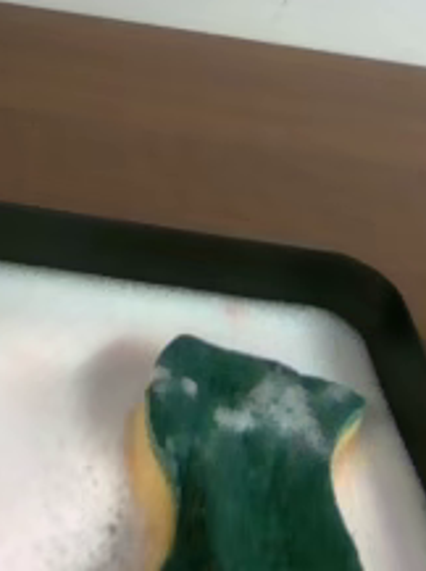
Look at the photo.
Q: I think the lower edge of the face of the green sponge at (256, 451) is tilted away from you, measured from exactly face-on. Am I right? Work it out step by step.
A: Normal (right, down, forward): [0.24, -0.72, -0.65]
Result: no
